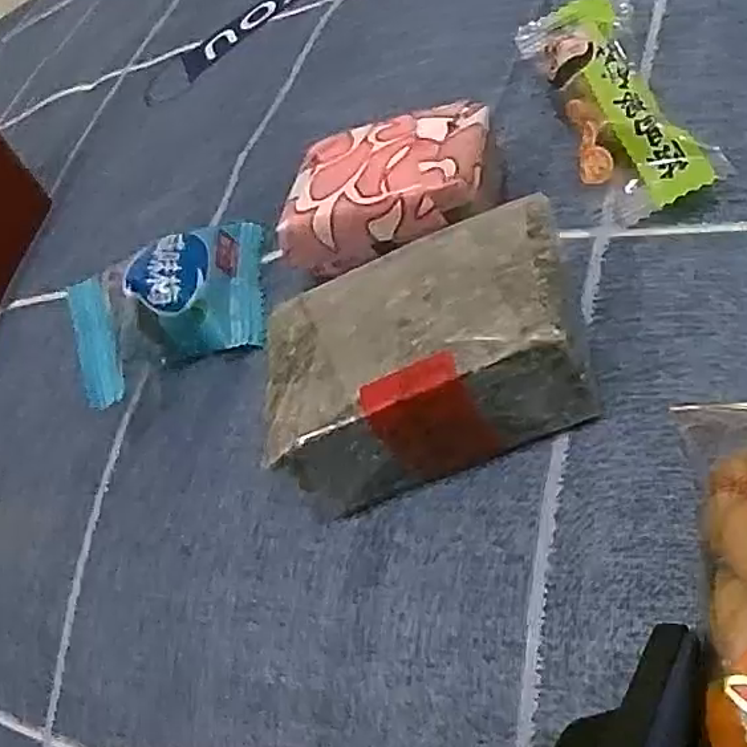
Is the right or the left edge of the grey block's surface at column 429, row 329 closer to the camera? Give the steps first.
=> Normal (right, down, forward): (-0.46, -0.50, -0.73)
Result: The right edge
